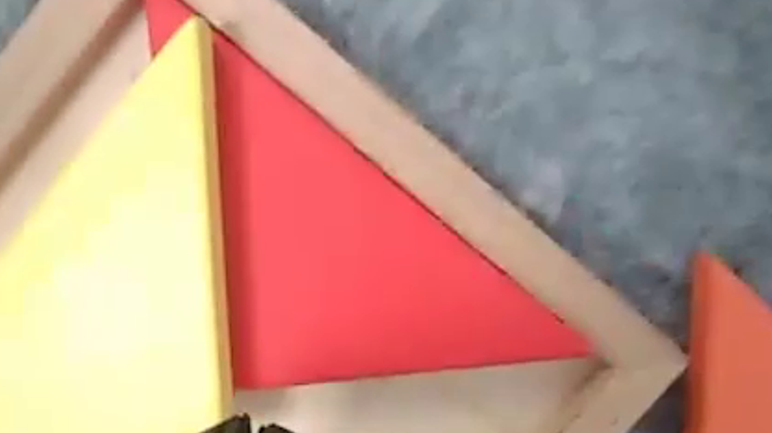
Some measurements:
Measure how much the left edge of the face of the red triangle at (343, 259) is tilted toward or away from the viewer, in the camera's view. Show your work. Normal (right, down, forward): [0.10, 0.02, -0.99]
Result: toward by 3°
